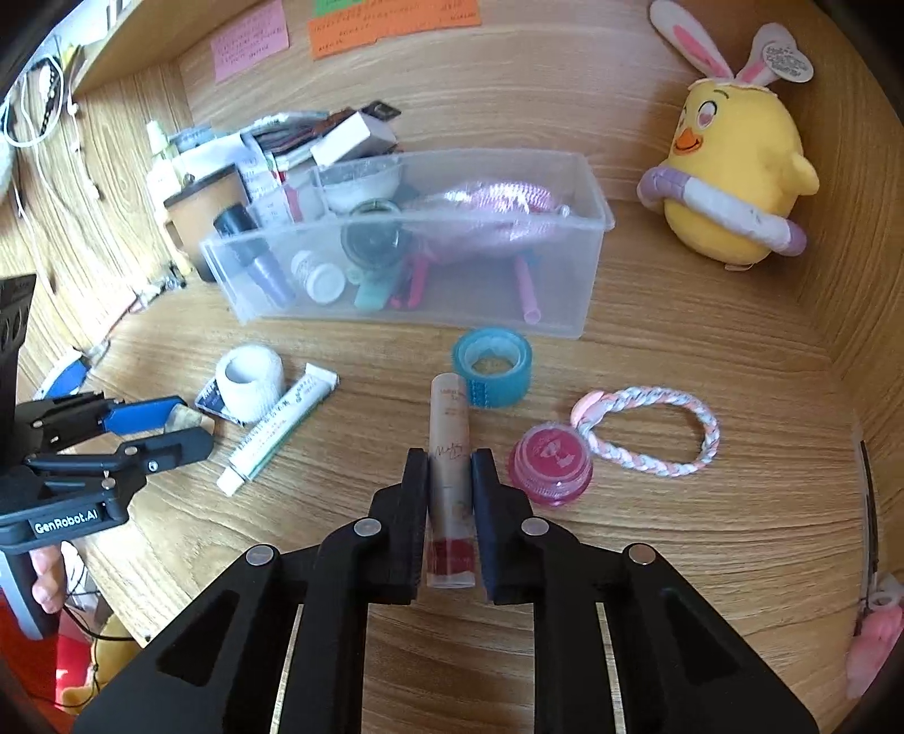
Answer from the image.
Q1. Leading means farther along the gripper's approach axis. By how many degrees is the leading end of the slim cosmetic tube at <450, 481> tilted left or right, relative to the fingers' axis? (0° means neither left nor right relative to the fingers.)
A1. Left by 2°.

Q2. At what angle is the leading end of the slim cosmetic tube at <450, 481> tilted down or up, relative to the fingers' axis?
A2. Up by 33°.

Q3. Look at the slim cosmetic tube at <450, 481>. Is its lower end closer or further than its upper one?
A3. Closer.

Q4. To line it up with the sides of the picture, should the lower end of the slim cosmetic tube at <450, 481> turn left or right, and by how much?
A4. Turn it left by 2°.

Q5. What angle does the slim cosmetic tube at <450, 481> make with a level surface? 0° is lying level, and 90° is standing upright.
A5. 1°.

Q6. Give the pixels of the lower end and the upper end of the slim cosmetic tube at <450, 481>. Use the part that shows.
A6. <454, 589> and <446, 372>

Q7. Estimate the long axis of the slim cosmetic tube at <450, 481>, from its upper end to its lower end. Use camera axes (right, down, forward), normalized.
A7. (0.04, 0.73, -0.68)

